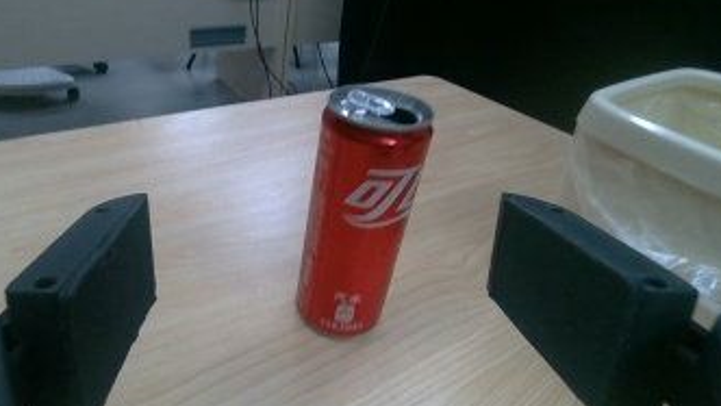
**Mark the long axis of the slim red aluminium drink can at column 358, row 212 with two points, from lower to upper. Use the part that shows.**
column 333, row 336 and column 382, row 87

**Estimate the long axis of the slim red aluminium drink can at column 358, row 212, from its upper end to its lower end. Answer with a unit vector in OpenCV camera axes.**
x=-0.16, y=0.85, z=0.50

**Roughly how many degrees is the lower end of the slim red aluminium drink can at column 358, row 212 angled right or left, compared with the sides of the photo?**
11 degrees left

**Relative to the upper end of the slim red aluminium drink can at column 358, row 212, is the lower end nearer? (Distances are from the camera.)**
no

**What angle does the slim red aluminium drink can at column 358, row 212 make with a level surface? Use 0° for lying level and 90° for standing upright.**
87 degrees

